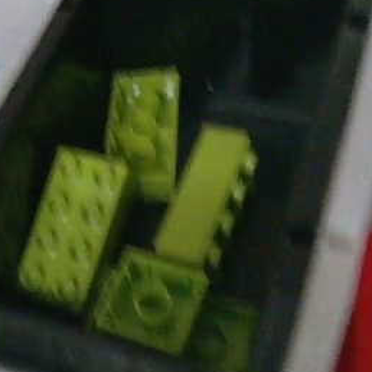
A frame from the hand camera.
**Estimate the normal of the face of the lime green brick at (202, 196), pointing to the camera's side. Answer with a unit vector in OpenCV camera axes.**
(-0.06, -0.59, -0.80)

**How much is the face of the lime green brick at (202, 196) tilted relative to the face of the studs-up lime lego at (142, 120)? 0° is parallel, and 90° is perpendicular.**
3 deg

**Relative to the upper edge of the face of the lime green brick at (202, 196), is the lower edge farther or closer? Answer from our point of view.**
closer

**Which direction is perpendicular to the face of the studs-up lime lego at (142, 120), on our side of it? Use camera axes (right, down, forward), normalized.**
(-0.08, -0.55, -0.83)

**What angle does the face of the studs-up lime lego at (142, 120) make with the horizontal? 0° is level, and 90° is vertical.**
3 deg

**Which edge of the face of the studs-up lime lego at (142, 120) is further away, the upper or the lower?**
the upper edge

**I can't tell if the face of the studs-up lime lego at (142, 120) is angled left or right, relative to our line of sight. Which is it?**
left

